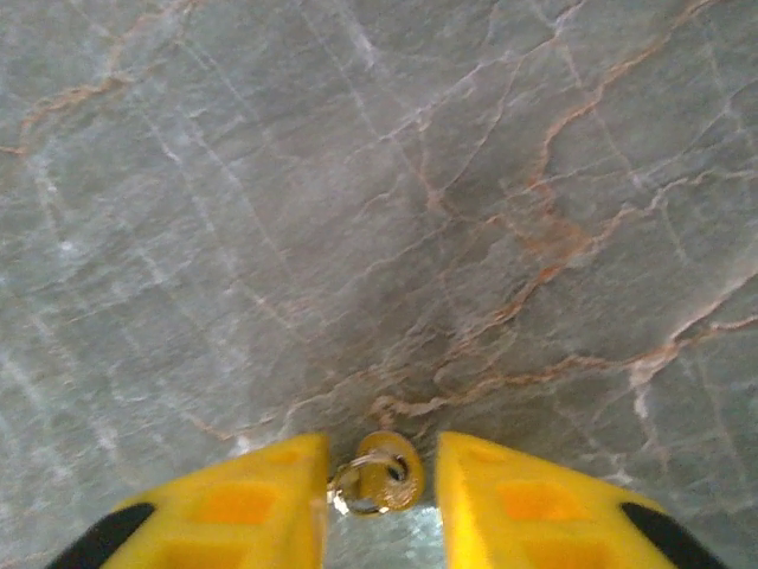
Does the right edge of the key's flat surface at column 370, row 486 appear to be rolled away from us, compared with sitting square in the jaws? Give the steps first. Normal (right, down, forward): (-0.16, 0.04, -0.99)
Line between the fingertips: (1.00, 0.00, -0.01)
Result: no
